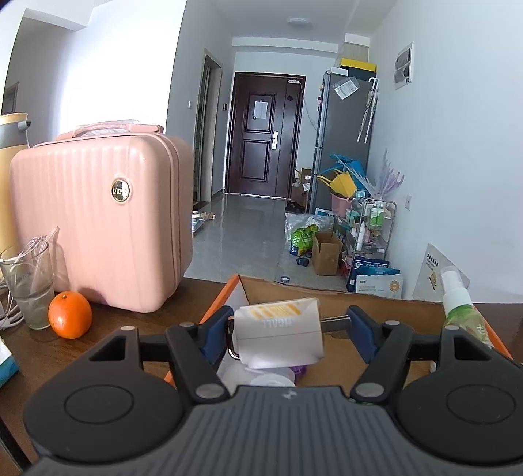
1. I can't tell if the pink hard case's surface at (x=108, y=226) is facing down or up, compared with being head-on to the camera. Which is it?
down
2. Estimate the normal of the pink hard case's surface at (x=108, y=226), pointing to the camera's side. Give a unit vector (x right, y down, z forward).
(-0.06, 0.37, -0.93)
